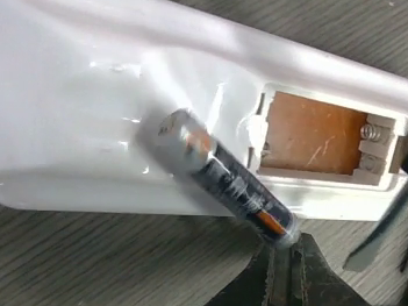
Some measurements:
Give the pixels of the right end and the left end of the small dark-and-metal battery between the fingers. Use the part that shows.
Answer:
(296,240) and (159,126)
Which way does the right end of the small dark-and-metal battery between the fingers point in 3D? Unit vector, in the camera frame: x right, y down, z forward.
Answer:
(0.69, 0.60, 0.40)
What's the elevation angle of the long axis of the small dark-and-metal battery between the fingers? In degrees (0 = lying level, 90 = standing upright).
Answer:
4°
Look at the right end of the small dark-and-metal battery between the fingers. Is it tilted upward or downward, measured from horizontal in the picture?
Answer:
downward
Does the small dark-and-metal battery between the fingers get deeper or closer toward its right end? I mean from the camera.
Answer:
deeper
